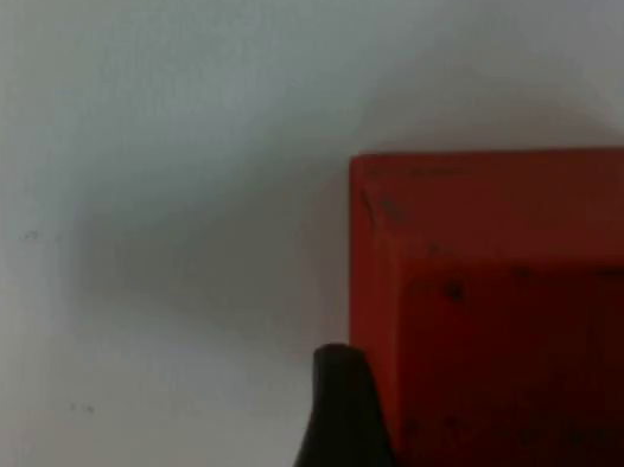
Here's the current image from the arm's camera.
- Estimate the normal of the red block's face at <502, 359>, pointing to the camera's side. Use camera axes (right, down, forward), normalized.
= (-0.05, 0.16, -0.99)
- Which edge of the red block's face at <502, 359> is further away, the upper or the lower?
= lower
